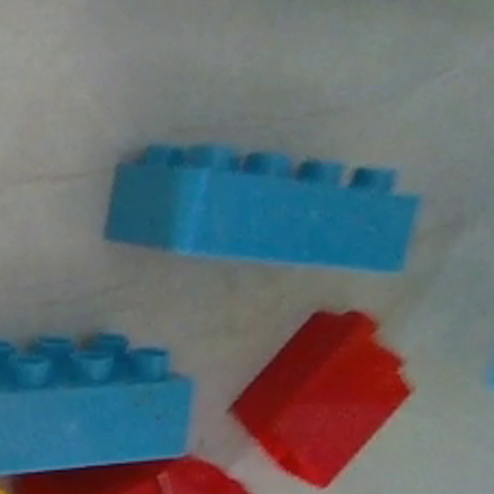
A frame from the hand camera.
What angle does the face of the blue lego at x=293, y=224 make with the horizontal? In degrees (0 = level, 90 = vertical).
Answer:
0°
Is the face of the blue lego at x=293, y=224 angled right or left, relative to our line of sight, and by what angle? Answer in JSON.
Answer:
{"direction": "right", "degrees": 45}
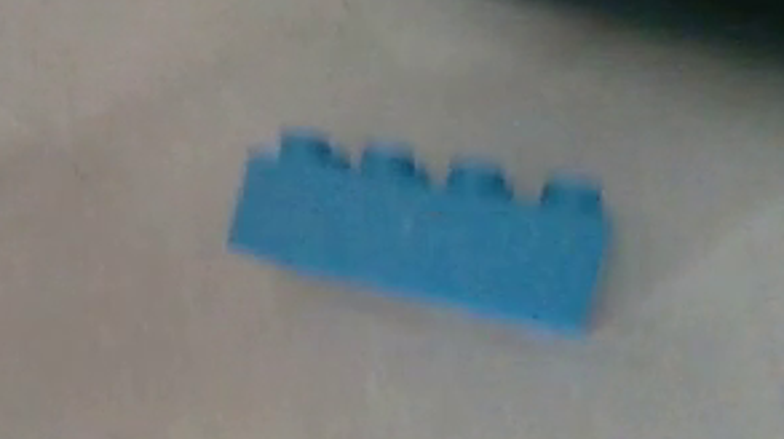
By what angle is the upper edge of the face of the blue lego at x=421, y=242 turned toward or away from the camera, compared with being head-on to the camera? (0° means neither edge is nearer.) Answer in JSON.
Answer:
{"direction": "away", "degrees": 7}
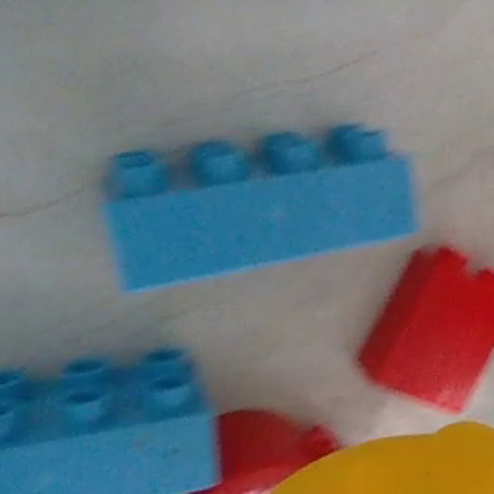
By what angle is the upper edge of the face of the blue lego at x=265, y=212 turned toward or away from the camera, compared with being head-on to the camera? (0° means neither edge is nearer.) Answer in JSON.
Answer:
{"direction": "toward", "degrees": 11}
